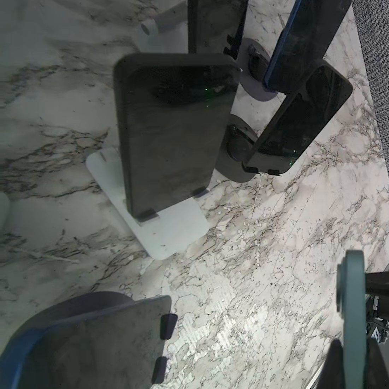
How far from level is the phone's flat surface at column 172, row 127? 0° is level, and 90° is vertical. 61 degrees
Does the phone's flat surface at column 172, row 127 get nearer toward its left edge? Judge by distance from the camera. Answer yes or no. yes
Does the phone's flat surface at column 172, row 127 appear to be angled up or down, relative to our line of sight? down
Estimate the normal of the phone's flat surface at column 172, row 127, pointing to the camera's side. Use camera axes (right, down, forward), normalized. [0.56, 0.73, -0.40]
